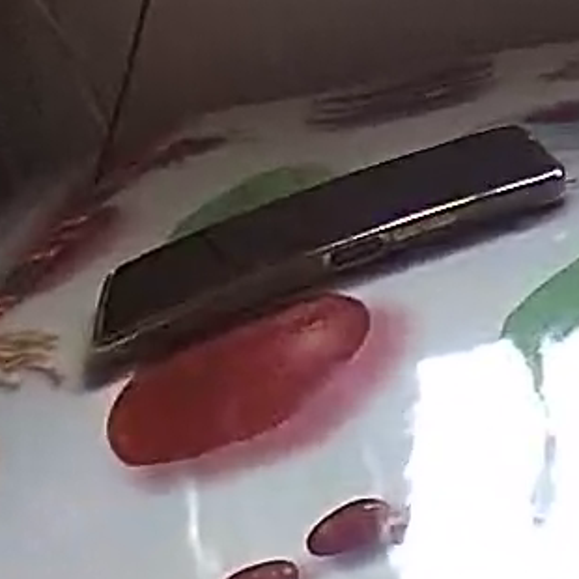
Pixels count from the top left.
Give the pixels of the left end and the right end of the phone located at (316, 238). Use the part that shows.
(81, 343) and (562, 157)
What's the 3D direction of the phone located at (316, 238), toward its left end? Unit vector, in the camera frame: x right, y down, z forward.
[-0.94, 0.33, 0.03]
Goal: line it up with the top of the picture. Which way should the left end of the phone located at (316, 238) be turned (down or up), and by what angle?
Turn it 21 degrees up.
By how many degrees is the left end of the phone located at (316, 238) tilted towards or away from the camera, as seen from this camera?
0 degrees.
